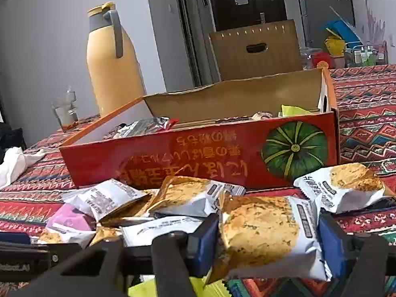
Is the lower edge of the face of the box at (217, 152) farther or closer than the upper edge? farther
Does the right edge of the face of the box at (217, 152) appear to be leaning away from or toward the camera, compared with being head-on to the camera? toward
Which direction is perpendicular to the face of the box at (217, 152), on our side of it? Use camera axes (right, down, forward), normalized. (-0.33, 0.45, -0.83)
